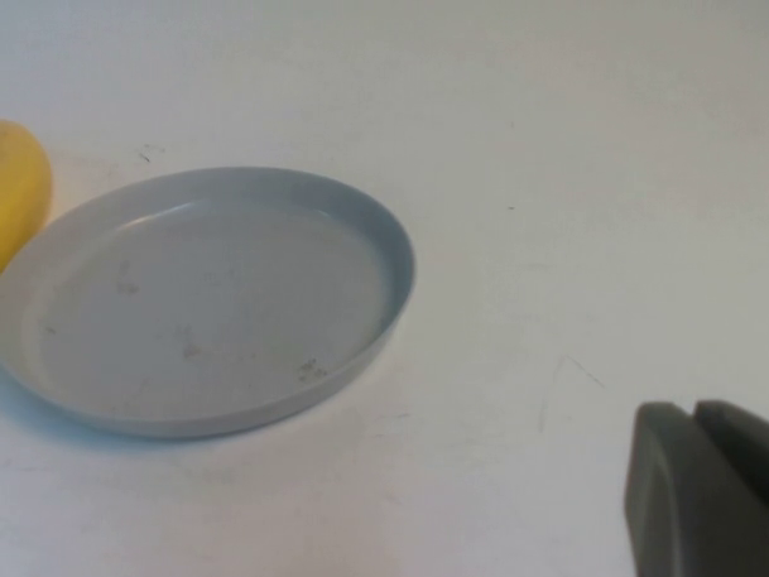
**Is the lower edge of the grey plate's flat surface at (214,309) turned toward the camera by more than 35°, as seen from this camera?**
yes

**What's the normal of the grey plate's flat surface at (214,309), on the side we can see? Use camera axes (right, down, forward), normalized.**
[-0.04, -0.75, -0.66]

